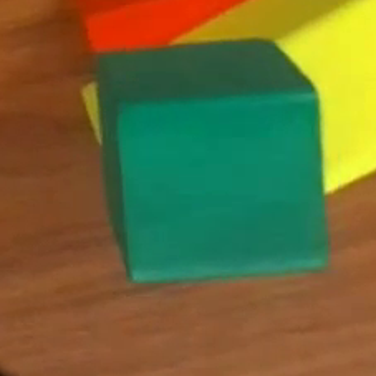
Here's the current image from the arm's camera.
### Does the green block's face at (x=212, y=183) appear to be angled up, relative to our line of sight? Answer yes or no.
no

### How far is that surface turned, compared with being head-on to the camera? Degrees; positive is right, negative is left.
6

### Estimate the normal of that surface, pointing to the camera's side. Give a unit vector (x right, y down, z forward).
x=0.09, y=0.32, z=-0.94

